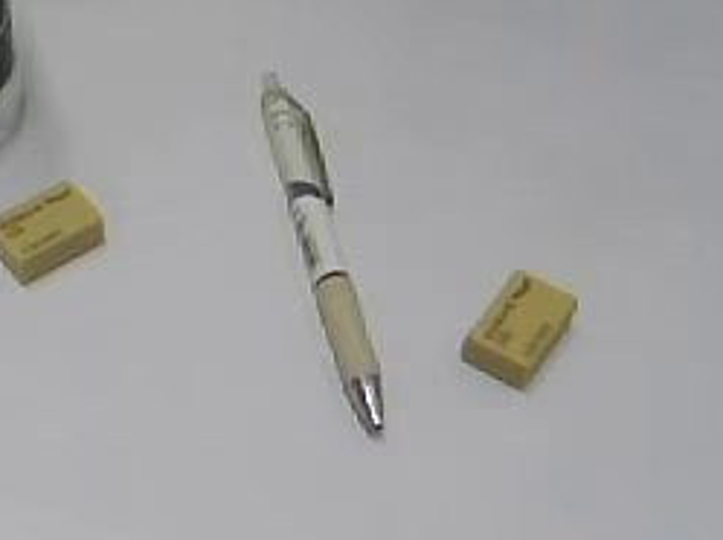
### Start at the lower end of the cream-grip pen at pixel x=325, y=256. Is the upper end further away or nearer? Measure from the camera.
further away

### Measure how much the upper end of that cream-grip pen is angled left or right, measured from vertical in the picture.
15° left

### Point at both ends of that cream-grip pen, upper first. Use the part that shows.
x=275, y=71 and x=375, y=434

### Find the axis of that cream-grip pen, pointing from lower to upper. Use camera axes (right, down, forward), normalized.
(-0.23, -0.74, 0.63)

